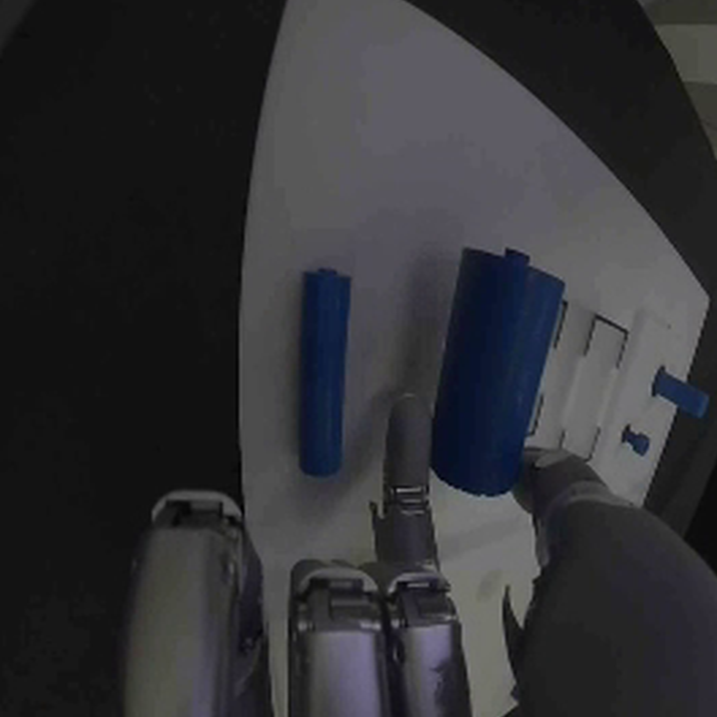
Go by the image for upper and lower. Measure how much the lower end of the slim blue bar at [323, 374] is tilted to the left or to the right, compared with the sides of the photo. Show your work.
Ends: lower [320, 476]; upper [330, 270]
Result: Left by 3 degrees.
